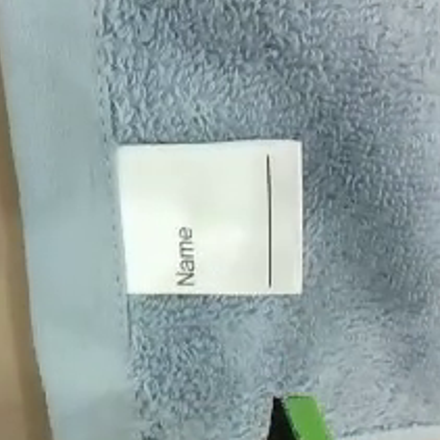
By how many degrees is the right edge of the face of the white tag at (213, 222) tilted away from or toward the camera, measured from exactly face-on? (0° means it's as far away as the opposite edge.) Away from the camera by 14°.
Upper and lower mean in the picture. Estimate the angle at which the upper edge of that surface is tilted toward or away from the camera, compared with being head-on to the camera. Toward the camera by 24°.
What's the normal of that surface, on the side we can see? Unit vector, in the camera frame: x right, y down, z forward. x=0.23, y=0.39, z=-0.89
